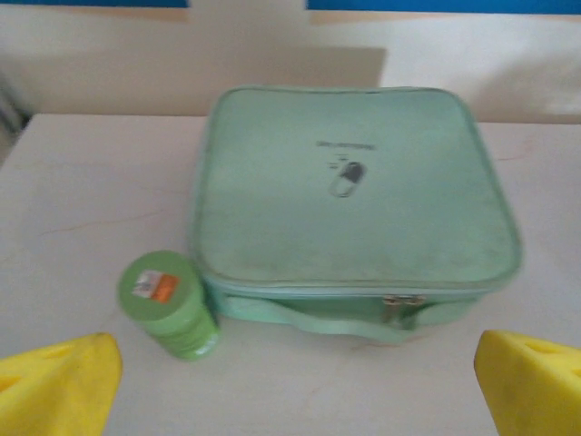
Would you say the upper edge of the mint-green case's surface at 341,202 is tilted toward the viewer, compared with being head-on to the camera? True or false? false
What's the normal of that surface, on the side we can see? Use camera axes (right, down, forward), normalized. (0.01, -0.53, -0.85)
